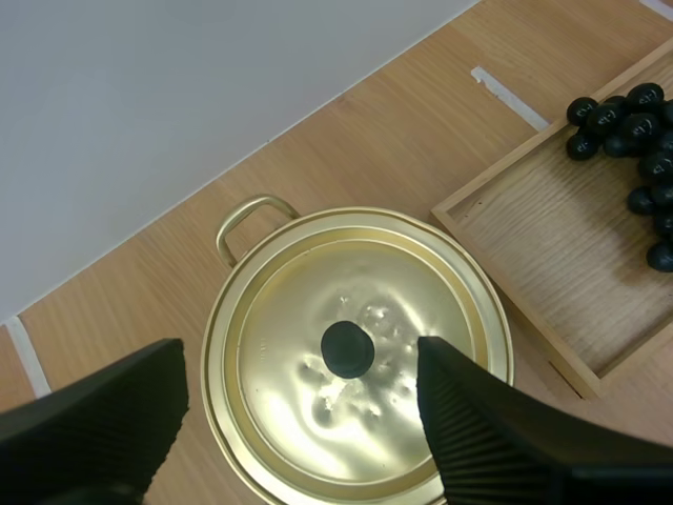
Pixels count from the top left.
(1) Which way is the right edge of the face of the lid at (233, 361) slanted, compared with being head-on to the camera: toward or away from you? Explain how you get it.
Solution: Normal (right, down, forward): [-0.12, -0.33, -0.94]
Result: toward
